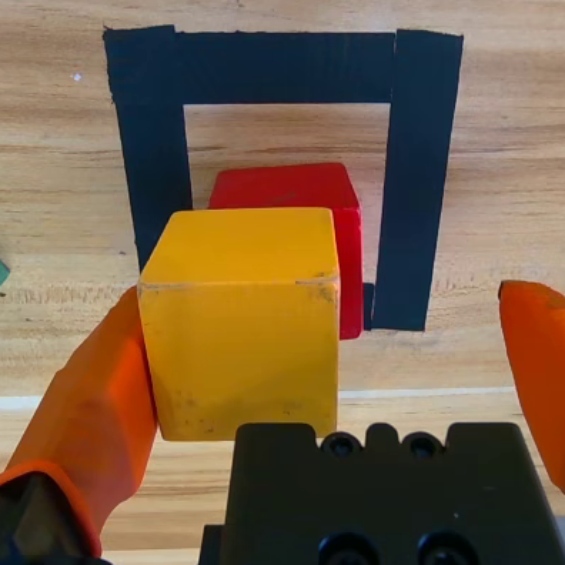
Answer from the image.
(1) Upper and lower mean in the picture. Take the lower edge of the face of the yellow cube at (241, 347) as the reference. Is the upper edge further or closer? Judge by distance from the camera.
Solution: closer
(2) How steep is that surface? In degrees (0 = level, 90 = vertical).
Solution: 5°
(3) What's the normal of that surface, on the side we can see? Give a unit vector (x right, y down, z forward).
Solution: x=-0.04, y=0.41, z=-0.91
